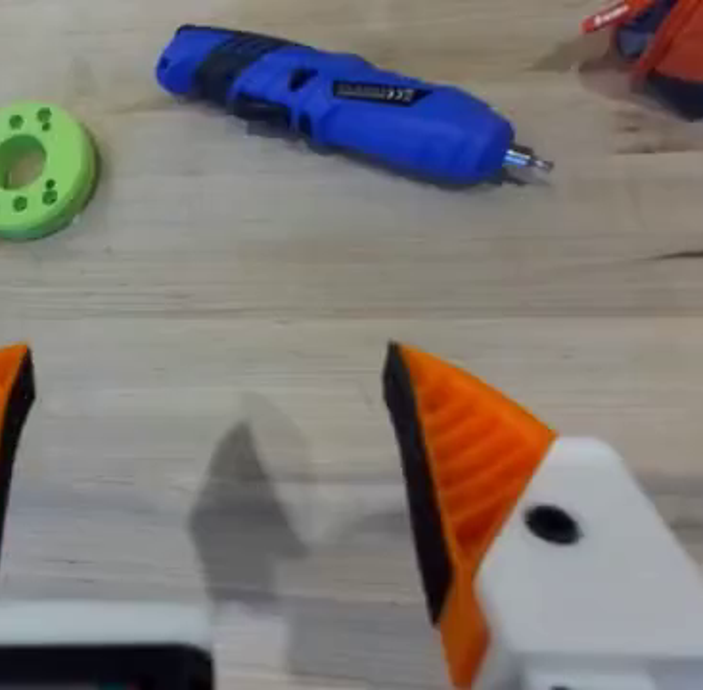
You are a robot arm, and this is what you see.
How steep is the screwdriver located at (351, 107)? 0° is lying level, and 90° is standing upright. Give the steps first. Ends: right (551, 170); left (161, 47)
Axis, left to right (right, down, forward): (0.91, 0.39, -0.11)
Up: (0.00, -0.23, -0.97)
Result: 1 degree
